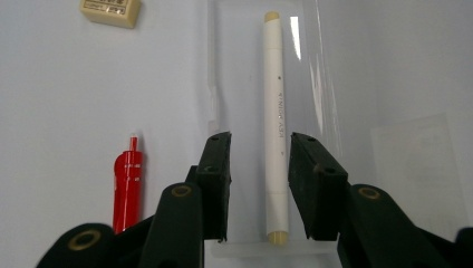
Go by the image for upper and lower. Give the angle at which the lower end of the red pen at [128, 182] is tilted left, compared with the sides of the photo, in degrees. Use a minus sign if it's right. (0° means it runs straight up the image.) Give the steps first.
Ends: lower [123, 232]; upper [132, 135]
Result: 6

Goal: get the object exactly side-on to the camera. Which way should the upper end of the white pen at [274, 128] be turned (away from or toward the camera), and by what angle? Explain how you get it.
Ends: upper [271, 11]; lower [277, 243]
Axis, lower to upper (right, down, forward): x=0.00, y=-0.99, z=0.17
Result: Turn it toward the camera by 13°.

